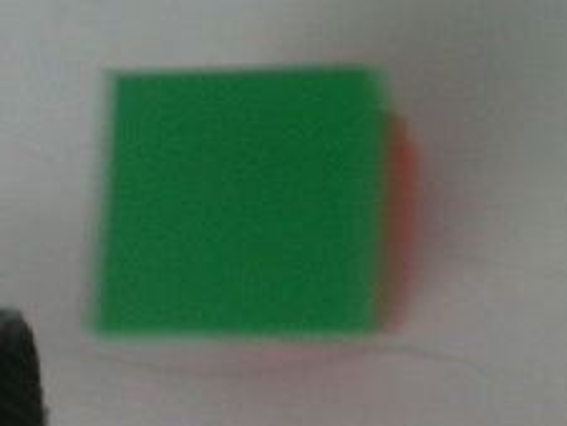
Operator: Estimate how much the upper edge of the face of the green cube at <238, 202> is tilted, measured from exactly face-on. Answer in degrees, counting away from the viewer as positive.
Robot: 3
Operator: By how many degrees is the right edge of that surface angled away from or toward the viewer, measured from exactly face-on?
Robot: 10 degrees toward
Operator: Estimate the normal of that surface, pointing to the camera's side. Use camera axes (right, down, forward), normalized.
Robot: [-0.14, -0.04, -0.99]
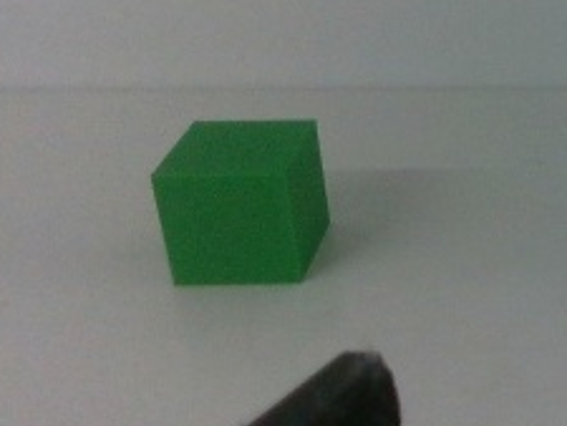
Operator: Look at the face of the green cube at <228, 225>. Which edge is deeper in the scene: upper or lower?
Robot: Lower
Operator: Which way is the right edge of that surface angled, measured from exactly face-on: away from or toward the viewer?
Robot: Toward
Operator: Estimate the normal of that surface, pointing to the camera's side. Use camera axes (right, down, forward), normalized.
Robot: [-0.22, 0.51, -0.83]
